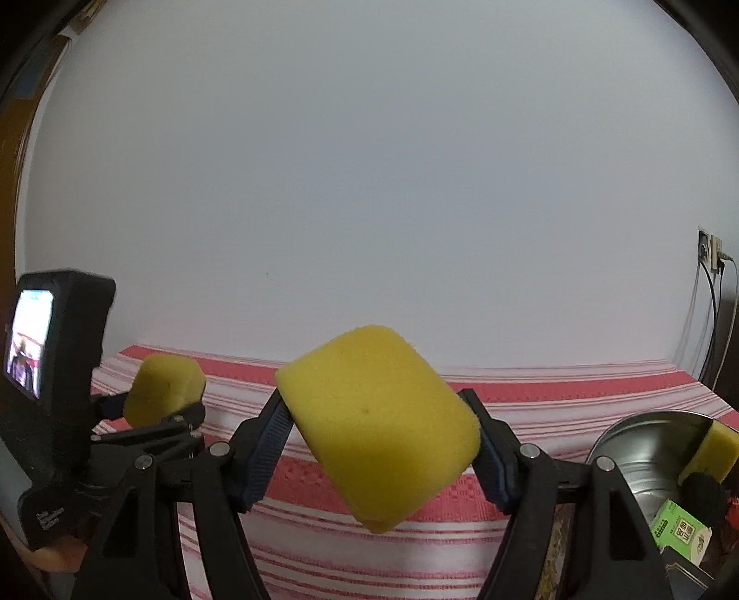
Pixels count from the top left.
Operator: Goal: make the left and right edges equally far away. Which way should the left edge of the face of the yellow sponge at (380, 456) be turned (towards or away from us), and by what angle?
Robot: turn it towards us by 3 deg
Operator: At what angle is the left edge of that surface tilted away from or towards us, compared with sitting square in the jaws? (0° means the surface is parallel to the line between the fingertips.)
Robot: away from us by 5 deg
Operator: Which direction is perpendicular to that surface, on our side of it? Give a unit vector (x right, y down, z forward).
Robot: (-0.09, -0.42, -0.90)
